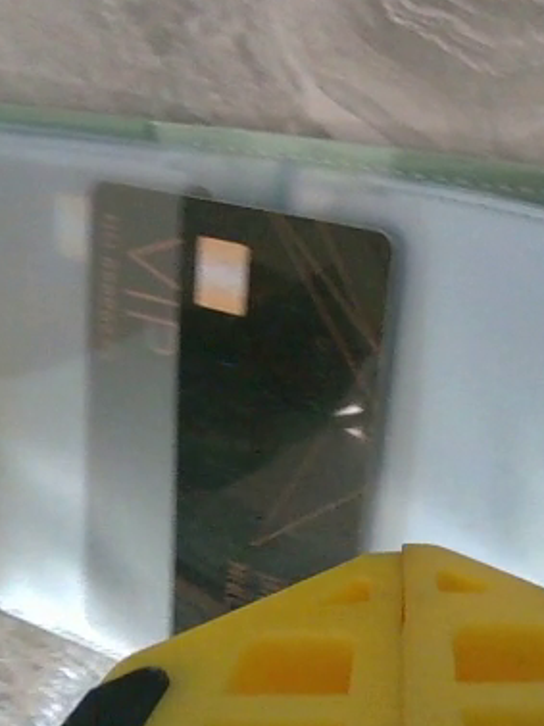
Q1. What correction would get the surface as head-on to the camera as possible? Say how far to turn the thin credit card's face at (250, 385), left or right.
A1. turn it 37 degrees right

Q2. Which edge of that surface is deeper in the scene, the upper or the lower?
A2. lower

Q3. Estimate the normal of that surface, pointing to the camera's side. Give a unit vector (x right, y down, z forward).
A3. [-0.56, 0.22, -0.80]

